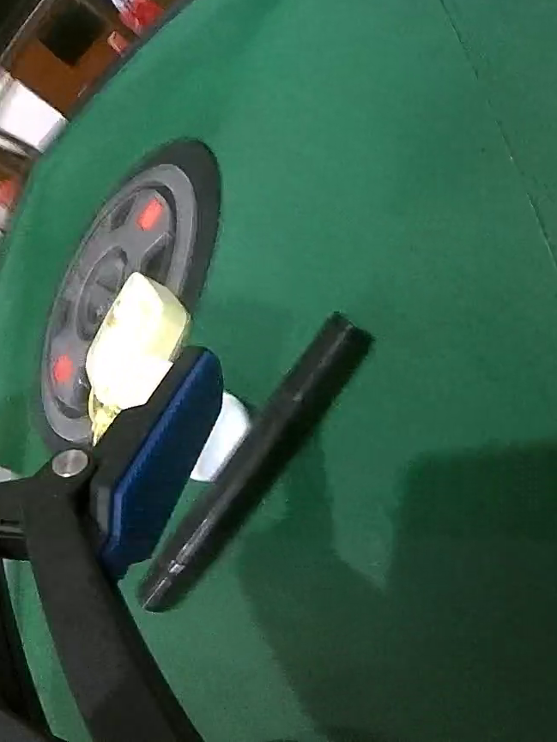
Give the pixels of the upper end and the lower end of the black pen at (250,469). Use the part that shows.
(354,323) and (148,610)

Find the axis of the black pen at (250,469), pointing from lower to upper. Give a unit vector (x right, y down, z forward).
x=0.55, y=-0.79, z=-0.29

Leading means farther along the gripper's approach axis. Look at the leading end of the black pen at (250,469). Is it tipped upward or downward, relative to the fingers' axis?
up

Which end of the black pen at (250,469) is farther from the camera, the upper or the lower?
lower

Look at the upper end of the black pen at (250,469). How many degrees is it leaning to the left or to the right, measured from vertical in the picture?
right by 36°

